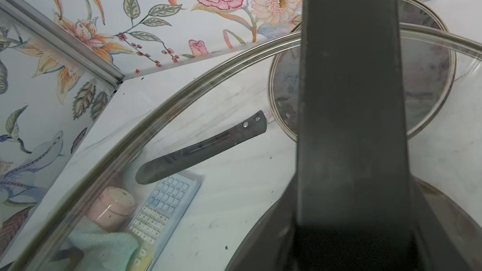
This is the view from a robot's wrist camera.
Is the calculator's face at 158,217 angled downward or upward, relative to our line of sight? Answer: Upward
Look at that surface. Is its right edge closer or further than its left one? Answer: Closer
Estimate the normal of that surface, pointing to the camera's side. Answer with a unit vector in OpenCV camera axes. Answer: [-0.53, -0.45, -0.72]
